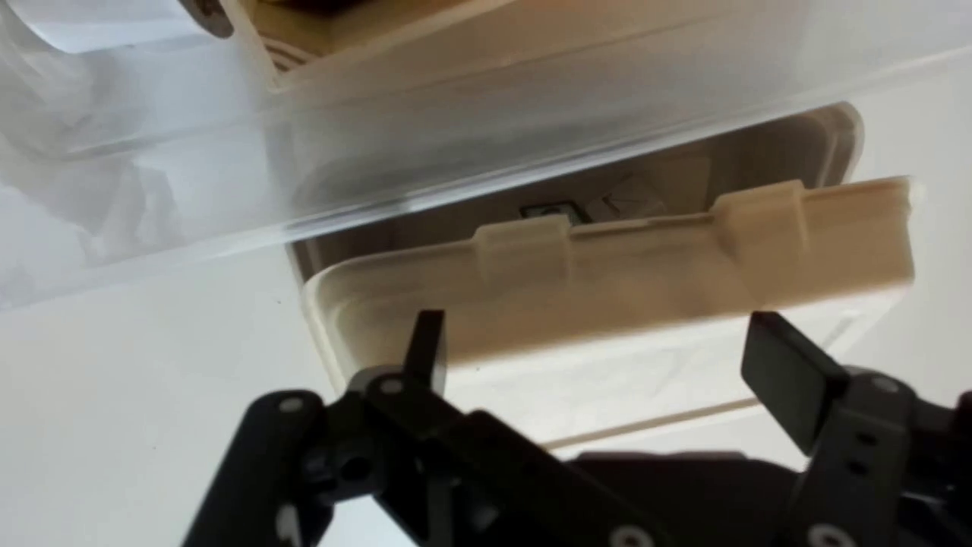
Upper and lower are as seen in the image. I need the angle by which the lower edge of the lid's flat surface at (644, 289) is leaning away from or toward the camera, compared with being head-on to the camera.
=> toward by 8 degrees
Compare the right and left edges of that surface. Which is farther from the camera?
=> right
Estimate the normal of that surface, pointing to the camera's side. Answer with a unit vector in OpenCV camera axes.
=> (0.11, -0.15, -0.98)
